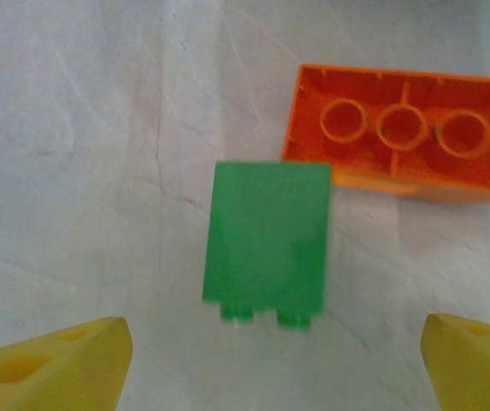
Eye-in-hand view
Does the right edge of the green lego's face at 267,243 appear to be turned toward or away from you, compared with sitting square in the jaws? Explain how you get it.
Normal (right, down, forward): x=-0.27, y=-0.16, z=-0.95
Line between the fingertips: x=1.00, y=-0.01, z=-0.08
Result: toward me

